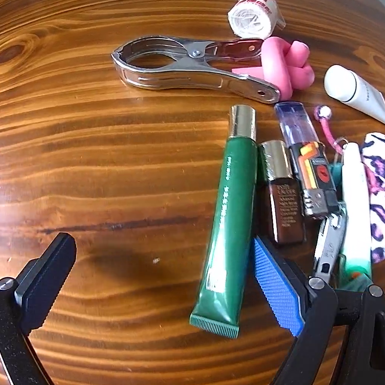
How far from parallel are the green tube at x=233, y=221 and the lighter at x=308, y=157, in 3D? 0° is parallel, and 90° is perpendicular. 15 degrees
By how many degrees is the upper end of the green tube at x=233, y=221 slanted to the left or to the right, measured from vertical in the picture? to the right by 8 degrees
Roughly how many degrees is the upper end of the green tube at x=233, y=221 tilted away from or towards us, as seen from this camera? away from us by 15 degrees
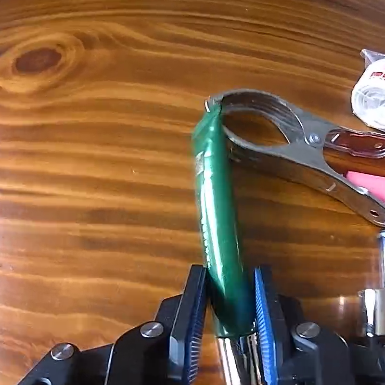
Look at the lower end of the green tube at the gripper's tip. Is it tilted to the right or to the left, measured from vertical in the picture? to the right
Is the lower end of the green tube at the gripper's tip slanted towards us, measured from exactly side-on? yep
